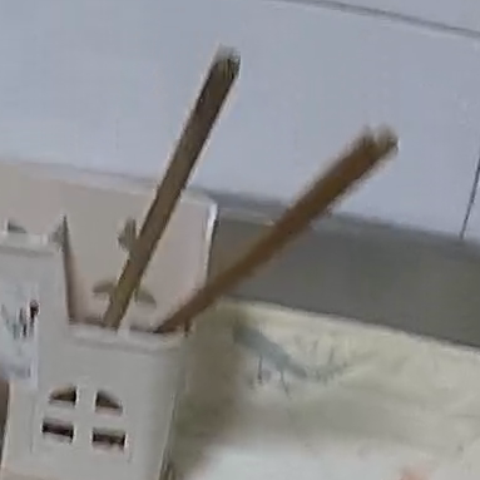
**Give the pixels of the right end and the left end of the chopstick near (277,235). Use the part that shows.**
(391,131) and (159,337)

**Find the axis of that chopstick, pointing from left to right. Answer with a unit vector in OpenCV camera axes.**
(0.55, -0.50, -0.66)

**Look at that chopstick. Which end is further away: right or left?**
left

